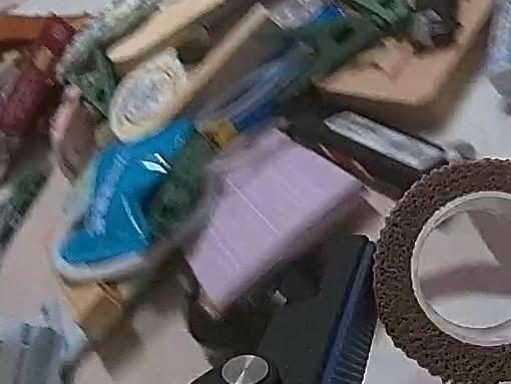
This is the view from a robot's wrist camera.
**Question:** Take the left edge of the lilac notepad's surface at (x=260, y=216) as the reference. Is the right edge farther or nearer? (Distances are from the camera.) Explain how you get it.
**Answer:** Normal (right, down, forward): [-0.54, -0.73, -0.42]
Result: Nearer.

